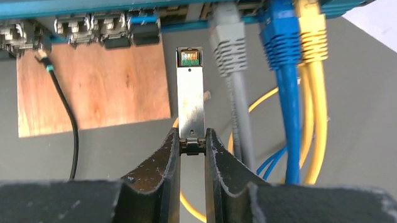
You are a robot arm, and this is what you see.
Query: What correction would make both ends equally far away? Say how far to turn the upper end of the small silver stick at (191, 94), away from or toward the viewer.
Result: turn it 6° away from the viewer
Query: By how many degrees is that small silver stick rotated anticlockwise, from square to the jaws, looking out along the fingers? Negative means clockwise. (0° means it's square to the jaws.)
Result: 5
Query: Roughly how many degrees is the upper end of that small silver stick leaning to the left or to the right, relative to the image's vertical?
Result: 3° to the left
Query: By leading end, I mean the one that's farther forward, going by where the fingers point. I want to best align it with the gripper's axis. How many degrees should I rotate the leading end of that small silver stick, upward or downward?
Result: turn it 47° downward
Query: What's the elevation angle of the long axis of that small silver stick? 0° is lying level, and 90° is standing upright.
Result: 15°
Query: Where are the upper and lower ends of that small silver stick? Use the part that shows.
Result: (188, 47) and (194, 141)
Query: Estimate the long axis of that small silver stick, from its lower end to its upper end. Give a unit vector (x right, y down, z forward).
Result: (-0.05, -0.98, -0.17)
